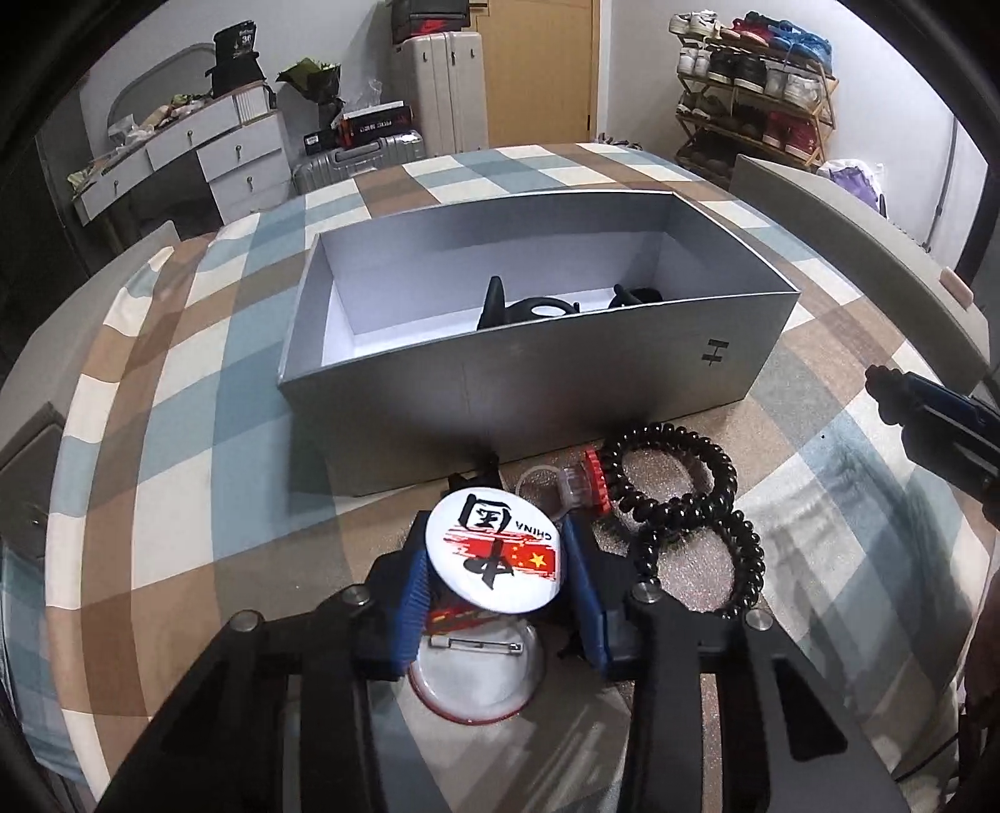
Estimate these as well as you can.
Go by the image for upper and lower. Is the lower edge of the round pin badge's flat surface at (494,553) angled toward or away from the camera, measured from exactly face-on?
toward
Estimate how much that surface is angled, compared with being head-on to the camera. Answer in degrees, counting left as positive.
-19
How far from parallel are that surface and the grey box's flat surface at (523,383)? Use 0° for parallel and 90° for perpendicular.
80°
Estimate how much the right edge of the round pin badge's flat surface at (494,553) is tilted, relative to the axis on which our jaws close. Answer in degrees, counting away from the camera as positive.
16
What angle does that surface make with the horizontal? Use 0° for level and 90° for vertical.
25°
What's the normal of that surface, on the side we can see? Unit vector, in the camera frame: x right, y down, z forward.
x=0.29, y=-0.78, z=-0.55
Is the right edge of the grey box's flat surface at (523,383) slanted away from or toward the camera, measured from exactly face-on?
away
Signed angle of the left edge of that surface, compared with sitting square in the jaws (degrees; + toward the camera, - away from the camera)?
12
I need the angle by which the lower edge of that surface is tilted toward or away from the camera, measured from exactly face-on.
away by 47°
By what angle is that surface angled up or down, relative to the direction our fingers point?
down by 37°
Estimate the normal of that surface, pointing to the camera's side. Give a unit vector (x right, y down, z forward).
x=0.22, y=0.75, z=-0.63
